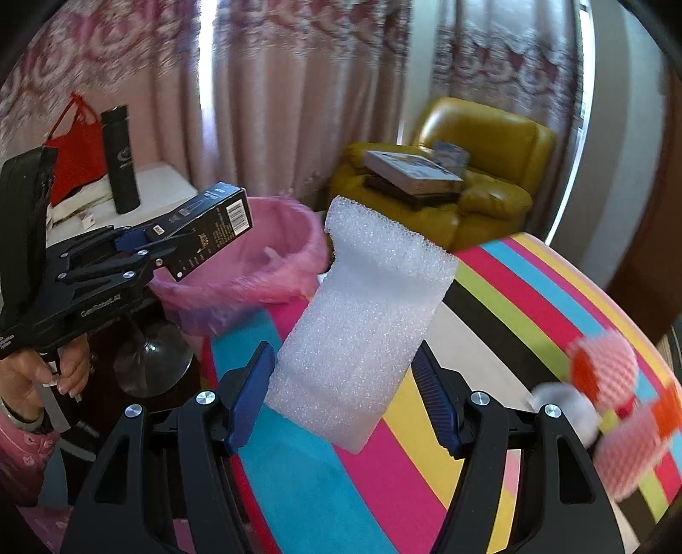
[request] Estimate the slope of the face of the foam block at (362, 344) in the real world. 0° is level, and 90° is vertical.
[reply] 40°
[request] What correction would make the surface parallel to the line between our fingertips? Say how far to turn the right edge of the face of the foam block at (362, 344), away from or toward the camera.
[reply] turn it 7° away from the camera
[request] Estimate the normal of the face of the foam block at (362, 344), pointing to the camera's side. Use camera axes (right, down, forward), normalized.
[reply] x=-0.13, y=-0.21, z=-0.97
